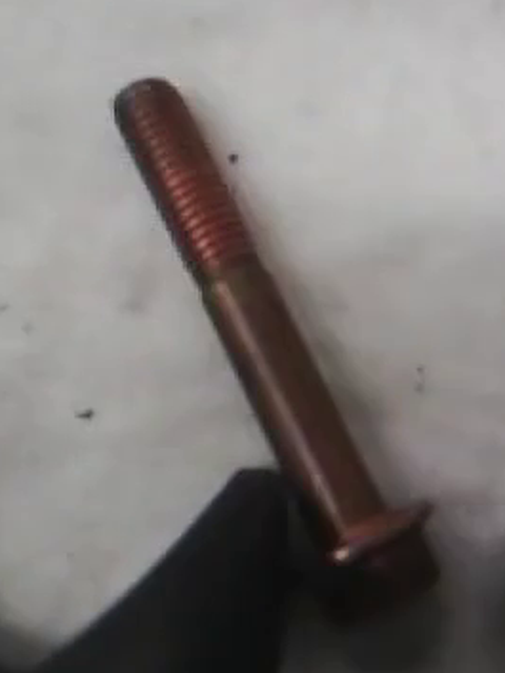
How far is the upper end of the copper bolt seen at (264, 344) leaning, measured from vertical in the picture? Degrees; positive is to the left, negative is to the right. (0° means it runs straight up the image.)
26
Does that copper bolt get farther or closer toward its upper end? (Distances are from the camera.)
Farther
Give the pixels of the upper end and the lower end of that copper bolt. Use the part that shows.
(136, 81) and (389, 607)
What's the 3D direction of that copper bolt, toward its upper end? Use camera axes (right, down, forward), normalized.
x=-0.42, y=-0.88, z=0.20
